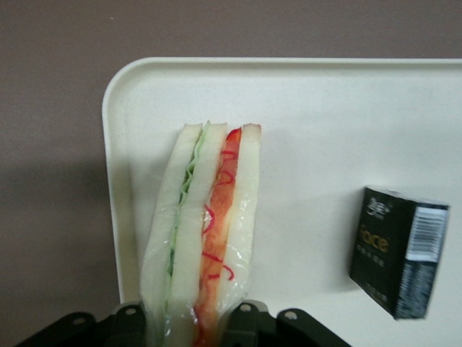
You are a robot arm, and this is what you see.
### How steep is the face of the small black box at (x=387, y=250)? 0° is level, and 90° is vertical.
87°

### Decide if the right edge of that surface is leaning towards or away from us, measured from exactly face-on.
towards

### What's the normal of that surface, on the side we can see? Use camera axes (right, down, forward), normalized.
[-0.98, -0.12, -0.16]

